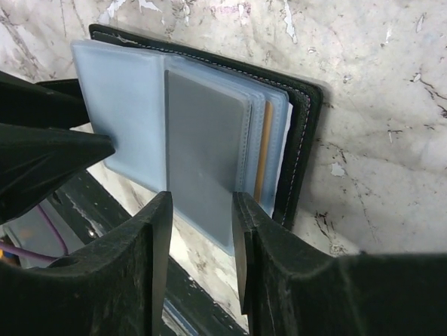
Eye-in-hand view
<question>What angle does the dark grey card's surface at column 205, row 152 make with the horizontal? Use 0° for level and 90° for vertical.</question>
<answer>2 degrees</answer>
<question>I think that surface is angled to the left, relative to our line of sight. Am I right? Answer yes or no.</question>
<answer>yes</answer>
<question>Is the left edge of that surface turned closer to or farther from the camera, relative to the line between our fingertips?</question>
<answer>farther</answer>
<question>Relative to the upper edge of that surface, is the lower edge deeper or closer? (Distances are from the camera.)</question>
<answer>deeper</answer>
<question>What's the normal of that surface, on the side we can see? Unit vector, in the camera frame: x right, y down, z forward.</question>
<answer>x=-0.67, y=0.38, z=-0.63</answer>
